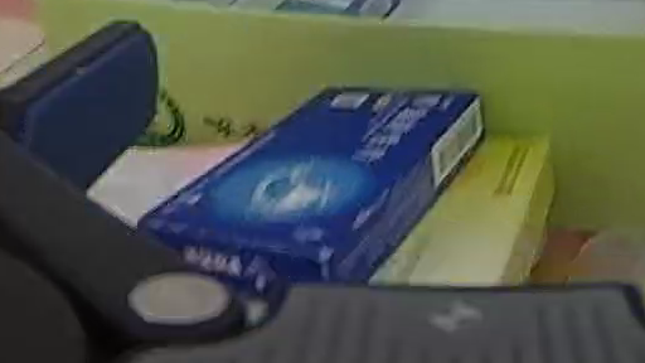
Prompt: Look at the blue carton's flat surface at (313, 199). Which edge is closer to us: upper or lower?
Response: Lower.

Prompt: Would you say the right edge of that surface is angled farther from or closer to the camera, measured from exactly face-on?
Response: Closer.

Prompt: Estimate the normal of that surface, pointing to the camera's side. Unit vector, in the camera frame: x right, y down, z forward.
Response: (-0.14, -0.89, -0.44)

